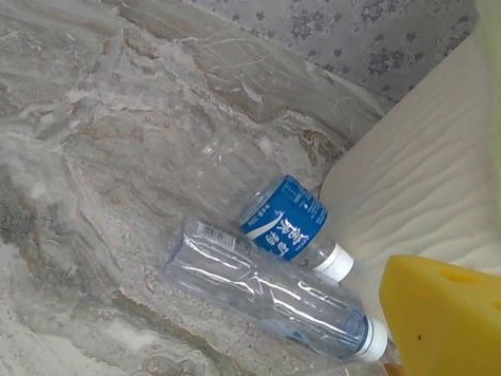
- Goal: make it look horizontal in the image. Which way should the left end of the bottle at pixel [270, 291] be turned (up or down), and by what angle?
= Turn it 27 degrees down.
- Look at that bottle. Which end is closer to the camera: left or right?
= The left end.
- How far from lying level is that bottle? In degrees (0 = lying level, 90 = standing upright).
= 1 degree.
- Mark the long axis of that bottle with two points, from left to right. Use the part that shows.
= [173, 242] and [385, 350]
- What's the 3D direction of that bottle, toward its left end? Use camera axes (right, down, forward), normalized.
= [-0.86, -0.44, -0.27]
